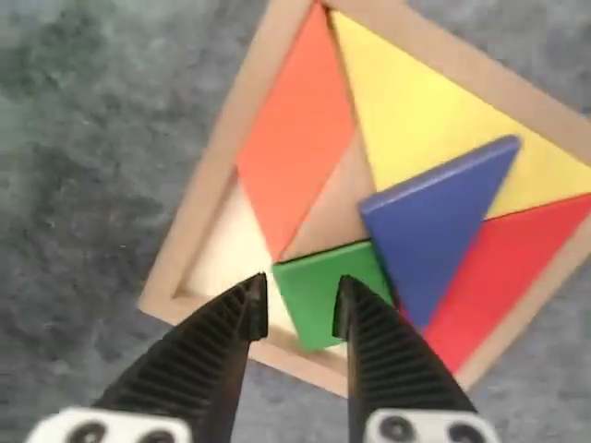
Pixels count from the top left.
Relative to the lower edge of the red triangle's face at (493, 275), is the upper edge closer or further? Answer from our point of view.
Closer.

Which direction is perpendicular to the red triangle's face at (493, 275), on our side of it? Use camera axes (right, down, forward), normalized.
x=-0.01, y=0.39, z=-0.92

